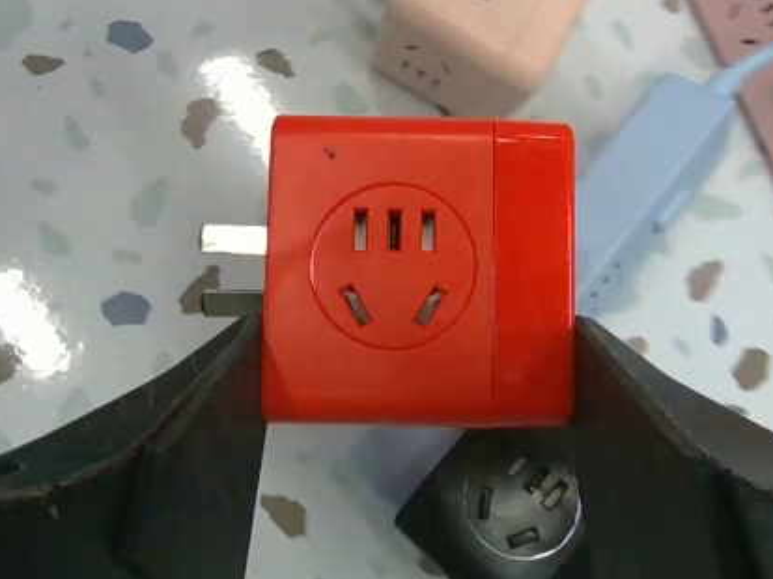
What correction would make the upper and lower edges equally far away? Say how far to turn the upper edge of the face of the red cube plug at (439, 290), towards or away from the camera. Turn it 3 degrees towards the camera.
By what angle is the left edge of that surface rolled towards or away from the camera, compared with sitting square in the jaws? 2 degrees towards.
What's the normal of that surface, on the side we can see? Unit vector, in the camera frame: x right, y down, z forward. (-0.03, -0.06, -1.00)
